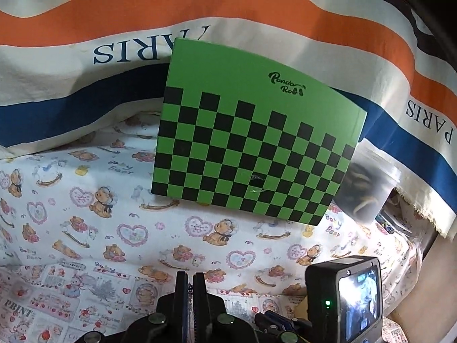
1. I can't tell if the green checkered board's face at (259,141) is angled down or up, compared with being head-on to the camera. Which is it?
Down.
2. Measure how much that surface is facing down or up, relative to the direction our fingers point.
Down by 22°.
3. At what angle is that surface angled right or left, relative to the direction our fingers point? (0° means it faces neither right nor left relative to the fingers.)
Left by 3°.
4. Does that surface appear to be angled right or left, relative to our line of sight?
Right.
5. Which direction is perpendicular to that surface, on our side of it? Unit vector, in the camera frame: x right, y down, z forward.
(0.13, 0.38, -0.91)
